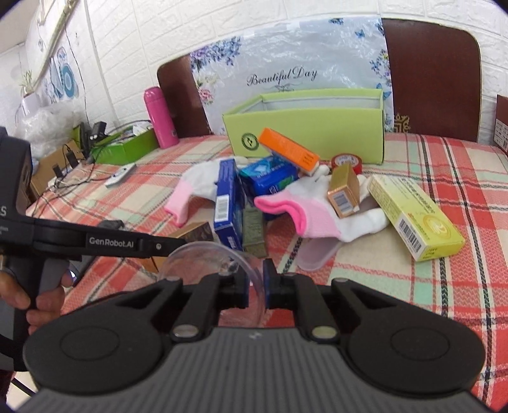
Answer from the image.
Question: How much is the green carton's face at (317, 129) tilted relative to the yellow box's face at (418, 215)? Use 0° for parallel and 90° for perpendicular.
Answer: 81 deg.

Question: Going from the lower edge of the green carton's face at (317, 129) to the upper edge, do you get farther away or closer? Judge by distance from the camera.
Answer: Closer.

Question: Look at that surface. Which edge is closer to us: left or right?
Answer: The right edge.

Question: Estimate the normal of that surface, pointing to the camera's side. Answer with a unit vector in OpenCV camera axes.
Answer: [-0.47, 0.63, -0.62]

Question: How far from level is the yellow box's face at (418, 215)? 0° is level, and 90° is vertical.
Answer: 16 deg.

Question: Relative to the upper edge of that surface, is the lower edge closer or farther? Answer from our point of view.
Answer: Closer.

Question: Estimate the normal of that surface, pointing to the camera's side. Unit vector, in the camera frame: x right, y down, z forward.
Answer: [0.05, -0.80, -0.59]

